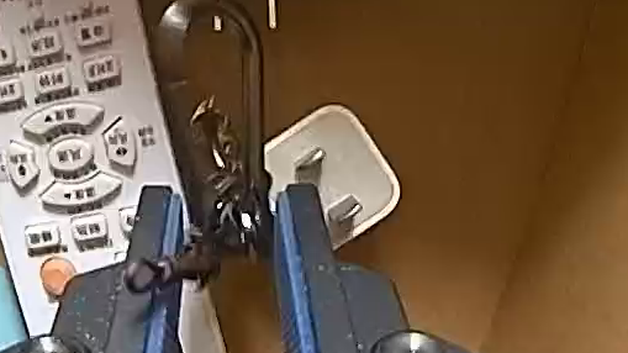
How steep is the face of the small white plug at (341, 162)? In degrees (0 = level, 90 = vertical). 2°
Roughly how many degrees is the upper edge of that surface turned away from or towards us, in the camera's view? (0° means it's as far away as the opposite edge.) 4° towards us
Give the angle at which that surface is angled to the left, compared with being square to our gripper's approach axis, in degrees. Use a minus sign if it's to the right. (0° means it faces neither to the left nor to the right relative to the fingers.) 7
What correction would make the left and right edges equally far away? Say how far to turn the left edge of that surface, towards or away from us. Turn it 2° away from us
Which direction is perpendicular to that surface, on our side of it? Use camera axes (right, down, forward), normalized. (0.00, 0.09, -1.00)
